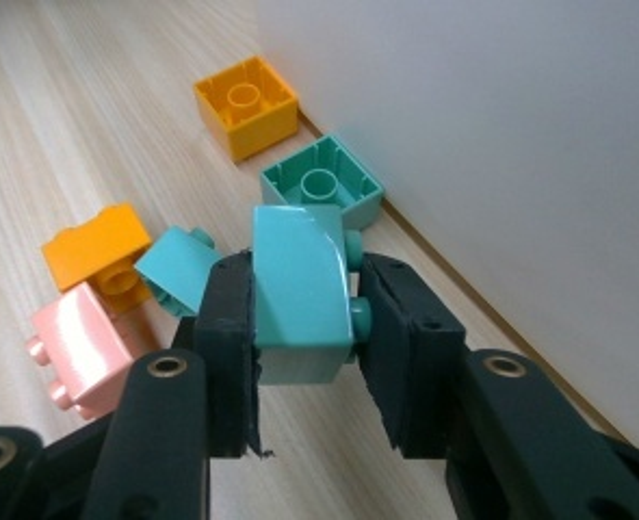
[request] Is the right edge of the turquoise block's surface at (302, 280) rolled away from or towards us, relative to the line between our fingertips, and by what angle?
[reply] Away by 1°
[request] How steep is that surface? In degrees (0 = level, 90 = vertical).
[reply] 6°
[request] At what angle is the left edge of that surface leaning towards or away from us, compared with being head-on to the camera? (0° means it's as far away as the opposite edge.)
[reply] Towards by 6°
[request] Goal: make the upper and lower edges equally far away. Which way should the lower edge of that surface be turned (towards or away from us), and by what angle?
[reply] Turn it away from us by 25°
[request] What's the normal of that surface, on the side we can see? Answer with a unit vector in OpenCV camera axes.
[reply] x=0.13, y=-0.45, z=-0.88
